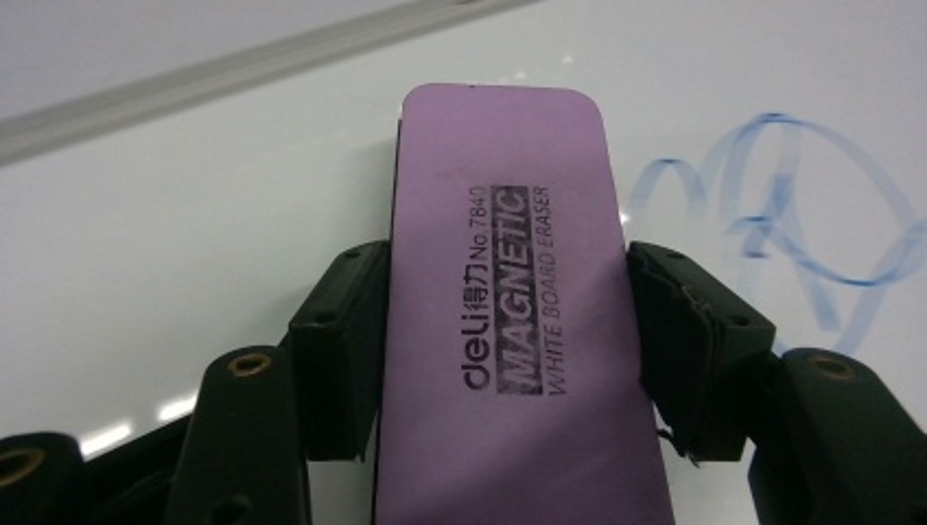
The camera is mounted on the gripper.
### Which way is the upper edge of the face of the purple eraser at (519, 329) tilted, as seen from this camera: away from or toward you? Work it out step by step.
Normal (right, down, forward): (0.07, -0.42, -0.90)
Result: away

